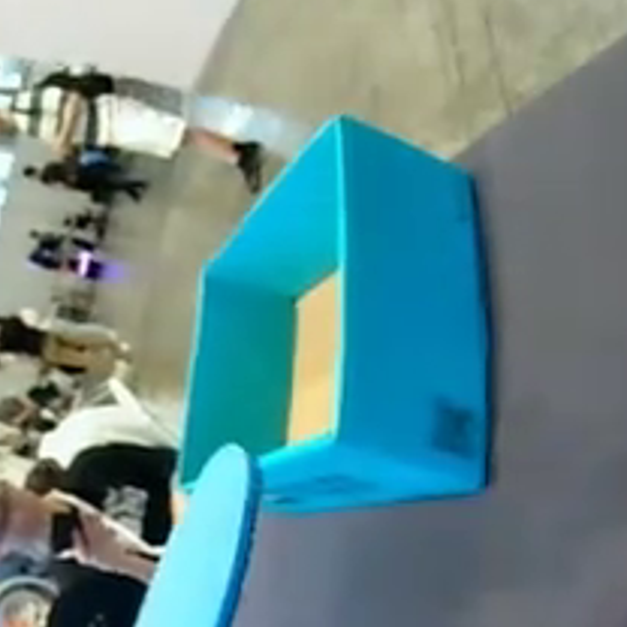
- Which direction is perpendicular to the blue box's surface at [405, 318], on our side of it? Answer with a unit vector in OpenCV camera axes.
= [0.49, -0.35, -0.80]
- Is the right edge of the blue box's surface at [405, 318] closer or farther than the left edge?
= farther
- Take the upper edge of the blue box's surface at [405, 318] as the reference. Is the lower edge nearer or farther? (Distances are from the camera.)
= nearer
